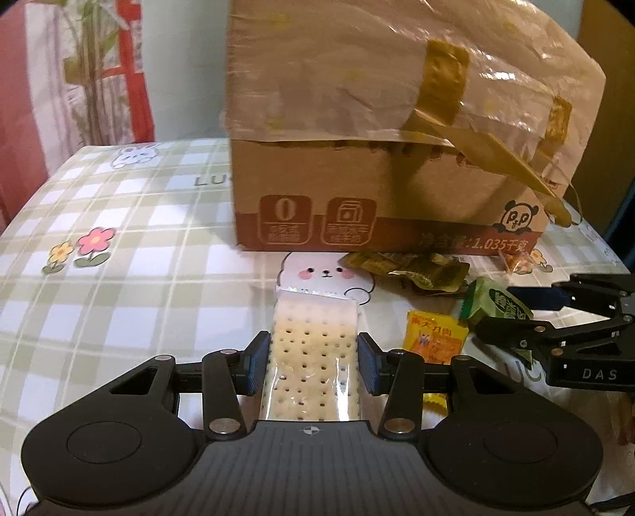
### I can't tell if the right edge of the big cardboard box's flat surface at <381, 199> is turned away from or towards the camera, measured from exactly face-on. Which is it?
Away.

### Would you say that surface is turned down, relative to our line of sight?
Yes.

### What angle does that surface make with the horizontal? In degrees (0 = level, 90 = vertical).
90°.

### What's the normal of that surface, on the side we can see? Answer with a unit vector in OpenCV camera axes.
x=0.09, y=0.70, z=-0.71

